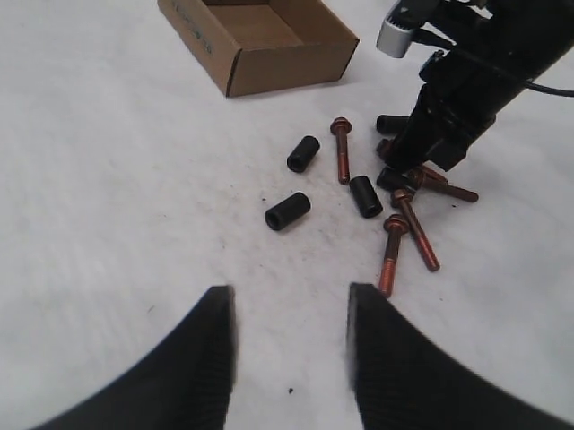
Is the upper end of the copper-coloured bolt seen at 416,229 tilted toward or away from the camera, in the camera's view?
away from the camera
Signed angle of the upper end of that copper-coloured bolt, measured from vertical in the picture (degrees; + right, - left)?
-26
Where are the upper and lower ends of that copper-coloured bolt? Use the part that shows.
397,190 and 436,270
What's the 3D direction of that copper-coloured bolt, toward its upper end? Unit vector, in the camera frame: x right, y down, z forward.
[-0.23, -0.81, 0.53]
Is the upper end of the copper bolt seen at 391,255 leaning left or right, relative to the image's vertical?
right
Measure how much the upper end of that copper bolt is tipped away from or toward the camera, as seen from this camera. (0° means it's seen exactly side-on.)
38 deg away from the camera
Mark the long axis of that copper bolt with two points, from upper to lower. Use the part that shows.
399,215 and 383,297
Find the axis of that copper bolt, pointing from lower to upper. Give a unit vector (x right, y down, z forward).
[0.30, -0.72, 0.62]
